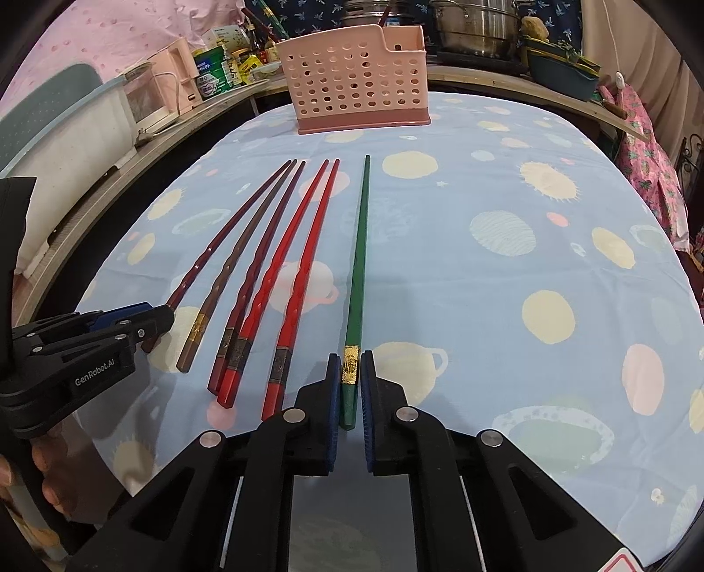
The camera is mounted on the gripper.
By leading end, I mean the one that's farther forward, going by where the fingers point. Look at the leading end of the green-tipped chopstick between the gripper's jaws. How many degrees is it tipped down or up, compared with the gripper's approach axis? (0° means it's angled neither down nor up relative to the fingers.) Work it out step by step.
Ends: upper 368,155; lower 345,430
Axis, lower to upper (right, down, forward): x=0.08, y=-0.79, z=0.61
Fingers: x=0.01, y=-0.22, z=0.98
Result: 39 deg up
